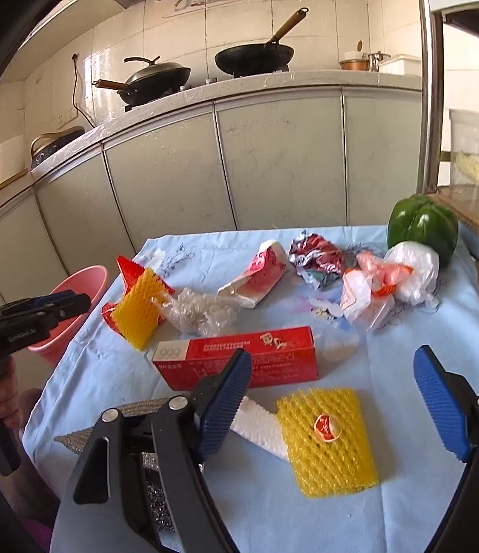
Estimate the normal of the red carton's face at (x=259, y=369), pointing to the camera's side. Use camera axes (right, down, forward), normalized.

[-0.14, 0.47, -0.87]

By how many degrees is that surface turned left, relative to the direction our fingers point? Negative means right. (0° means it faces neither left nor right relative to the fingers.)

-10

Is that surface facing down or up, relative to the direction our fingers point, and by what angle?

14° down

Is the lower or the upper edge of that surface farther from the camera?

Lower

